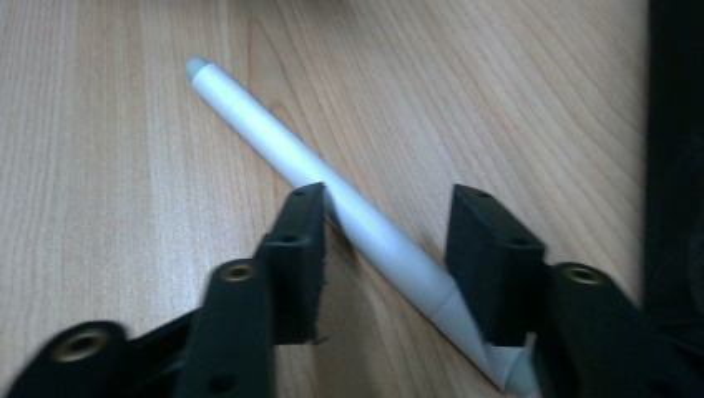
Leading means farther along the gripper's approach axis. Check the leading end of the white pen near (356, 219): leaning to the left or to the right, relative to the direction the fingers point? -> Left
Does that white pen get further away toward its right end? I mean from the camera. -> No
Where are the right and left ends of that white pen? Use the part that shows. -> (533, 390) and (191, 59)
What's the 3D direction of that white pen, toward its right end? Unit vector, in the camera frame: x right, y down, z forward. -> [0.69, 0.66, -0.29]
